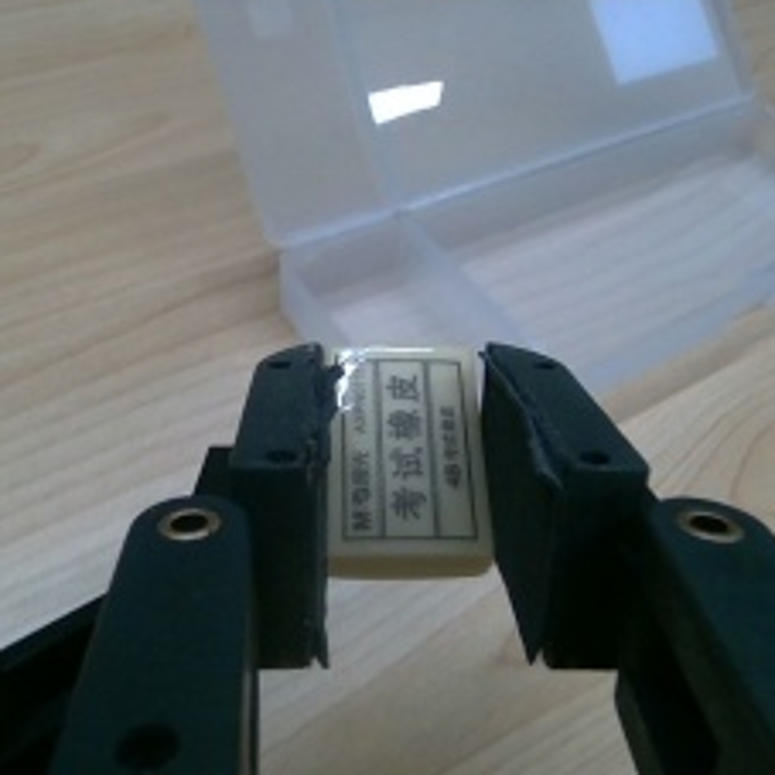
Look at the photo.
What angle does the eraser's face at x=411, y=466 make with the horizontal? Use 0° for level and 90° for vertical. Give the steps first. Normal (right, down, forward): [0.17, -0.53, -0.83]
Up: [0.13, -0.63, -0.76]
Result: 7 deg
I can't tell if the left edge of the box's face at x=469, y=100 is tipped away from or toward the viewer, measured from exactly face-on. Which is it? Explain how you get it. Normal (right, down, forward): [0.51, 0.03, -0.86]
Result: toward the viewer
